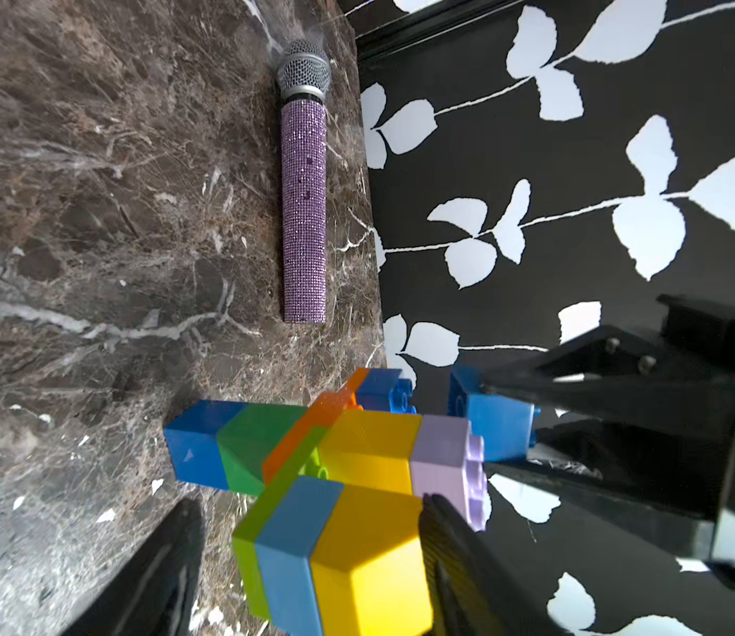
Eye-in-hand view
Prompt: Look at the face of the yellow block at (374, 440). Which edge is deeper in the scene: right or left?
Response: The left edge.

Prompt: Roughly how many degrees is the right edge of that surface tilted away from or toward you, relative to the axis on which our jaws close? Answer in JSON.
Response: {"direction": "toward", "degrees": 11}

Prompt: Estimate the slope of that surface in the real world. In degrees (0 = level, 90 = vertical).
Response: 89 deg.

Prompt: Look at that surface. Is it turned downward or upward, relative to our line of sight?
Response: Up.

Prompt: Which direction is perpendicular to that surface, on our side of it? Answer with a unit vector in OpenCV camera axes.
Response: x=-0.14, y=-0.94, z=-0.32

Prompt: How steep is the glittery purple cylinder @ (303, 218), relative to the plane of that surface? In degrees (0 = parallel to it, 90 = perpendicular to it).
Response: 70 deg.

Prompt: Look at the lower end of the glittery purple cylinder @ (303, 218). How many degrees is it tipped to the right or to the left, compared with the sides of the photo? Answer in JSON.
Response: {"direction": "right", "degrees": 1}

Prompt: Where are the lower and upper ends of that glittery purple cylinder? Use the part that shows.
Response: (304, 322) and (302, 99)

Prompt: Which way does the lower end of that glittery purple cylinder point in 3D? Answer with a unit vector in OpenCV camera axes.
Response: x=0.01, y=1.00, z=0.01

